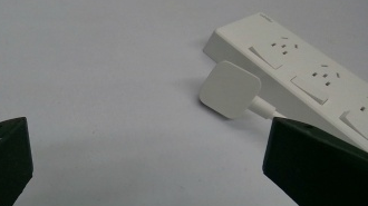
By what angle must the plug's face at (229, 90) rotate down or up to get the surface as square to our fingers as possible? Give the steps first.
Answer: Normal (right, down, forward): x=-0.22, y=0.22, z=-0.95
Fingers: x=-0.20, y=-0.22, z=0.95
Result: turn it 2 degrees up
